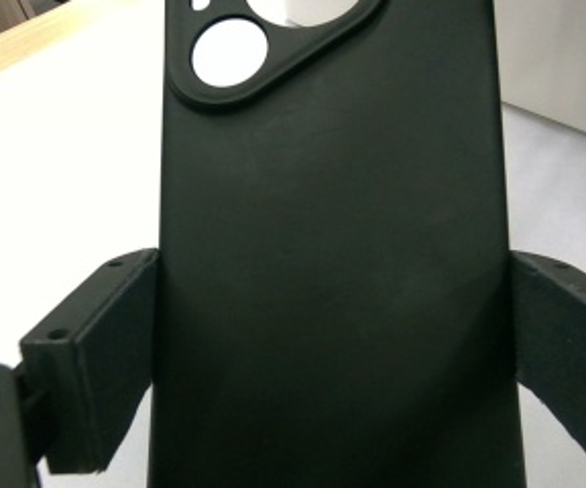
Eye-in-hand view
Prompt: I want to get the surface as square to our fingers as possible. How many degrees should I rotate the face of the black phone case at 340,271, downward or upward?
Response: turn it 21° down

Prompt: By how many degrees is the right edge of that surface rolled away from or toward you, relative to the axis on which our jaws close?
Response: 1° toward

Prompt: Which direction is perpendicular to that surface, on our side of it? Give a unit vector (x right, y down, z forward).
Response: x=-0.03, y=-0.05, z=-1.00

